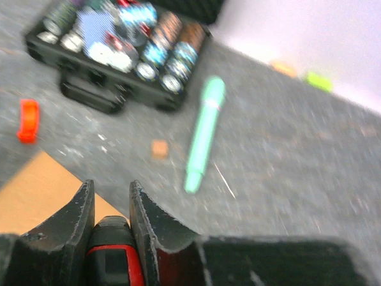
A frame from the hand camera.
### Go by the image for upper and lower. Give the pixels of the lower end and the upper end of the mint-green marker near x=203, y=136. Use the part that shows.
x=190, y=193 and x=218, y=76

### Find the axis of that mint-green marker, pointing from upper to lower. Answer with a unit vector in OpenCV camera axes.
[-0.21, 0.86, -0.46]

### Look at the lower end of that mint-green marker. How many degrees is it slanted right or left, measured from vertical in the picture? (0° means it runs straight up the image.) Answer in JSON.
{"direction": "left", "degrees": 13}

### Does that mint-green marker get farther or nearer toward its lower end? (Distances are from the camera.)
Nearer

